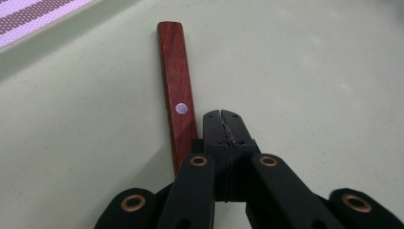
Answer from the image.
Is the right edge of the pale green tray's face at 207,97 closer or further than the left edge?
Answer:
Further.
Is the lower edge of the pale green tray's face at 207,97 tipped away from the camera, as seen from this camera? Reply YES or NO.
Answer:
NO
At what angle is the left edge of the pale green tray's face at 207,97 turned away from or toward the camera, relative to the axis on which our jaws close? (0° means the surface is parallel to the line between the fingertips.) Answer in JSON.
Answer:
{"direction": "toward", "degrees": 11}
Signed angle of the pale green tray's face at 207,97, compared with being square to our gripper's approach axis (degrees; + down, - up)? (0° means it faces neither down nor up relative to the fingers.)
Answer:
-42
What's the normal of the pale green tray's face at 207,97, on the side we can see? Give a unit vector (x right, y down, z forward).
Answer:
[0.19, -0.40, -0.90]
